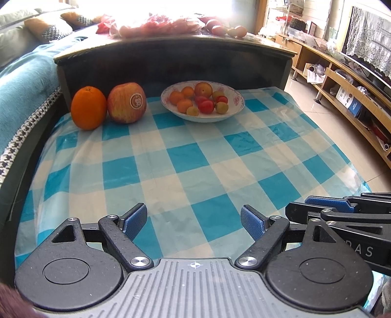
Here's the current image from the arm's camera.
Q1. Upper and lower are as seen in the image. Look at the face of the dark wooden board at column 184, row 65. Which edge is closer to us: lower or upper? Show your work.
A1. Normal (right, down, forward): (0.23, 0.73, -0.64)
Result: The upper edge

